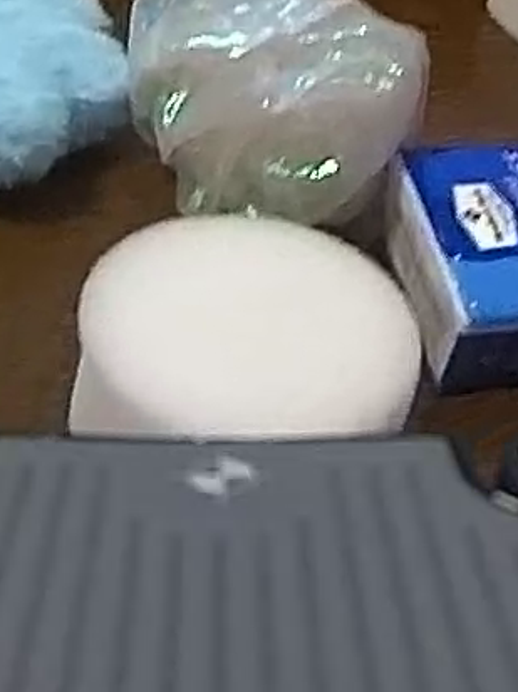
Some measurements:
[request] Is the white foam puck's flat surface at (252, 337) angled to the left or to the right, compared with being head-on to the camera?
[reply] Right.
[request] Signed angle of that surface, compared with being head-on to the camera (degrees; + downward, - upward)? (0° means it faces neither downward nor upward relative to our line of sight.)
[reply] -42
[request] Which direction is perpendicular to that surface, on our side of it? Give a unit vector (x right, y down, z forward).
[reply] [0.17, -0.66, -0.73]
